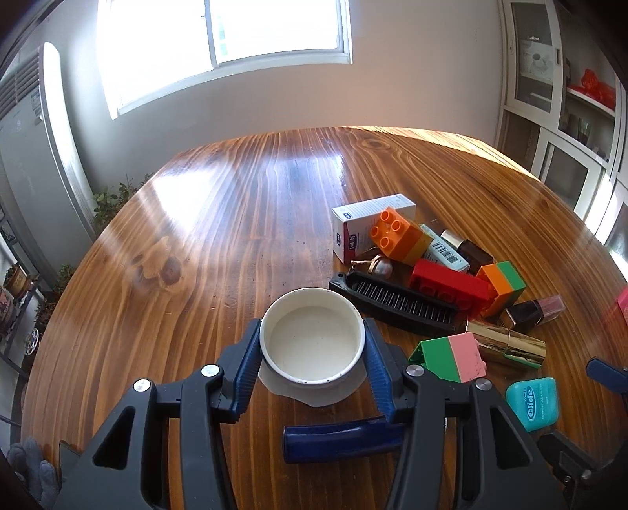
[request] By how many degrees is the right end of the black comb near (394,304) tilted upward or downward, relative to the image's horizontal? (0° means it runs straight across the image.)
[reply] 23° down.
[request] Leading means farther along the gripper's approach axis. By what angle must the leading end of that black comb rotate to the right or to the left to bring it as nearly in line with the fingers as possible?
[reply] Turn it 58° right.
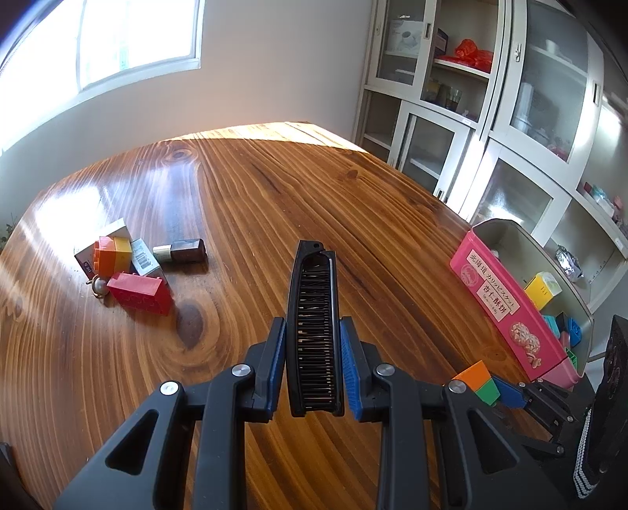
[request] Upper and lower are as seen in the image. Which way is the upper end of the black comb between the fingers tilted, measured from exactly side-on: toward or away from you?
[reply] Away.
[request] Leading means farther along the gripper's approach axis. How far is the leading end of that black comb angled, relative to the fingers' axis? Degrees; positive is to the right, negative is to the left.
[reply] 0
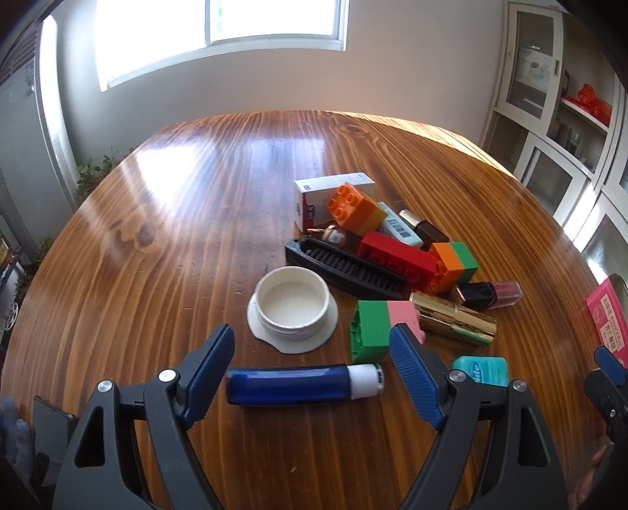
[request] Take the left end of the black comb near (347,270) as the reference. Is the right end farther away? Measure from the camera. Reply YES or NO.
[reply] NO
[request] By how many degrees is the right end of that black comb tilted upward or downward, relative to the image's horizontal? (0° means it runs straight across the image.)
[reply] 24° down.
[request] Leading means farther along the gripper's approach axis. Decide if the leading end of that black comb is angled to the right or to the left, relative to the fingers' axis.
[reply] Left.
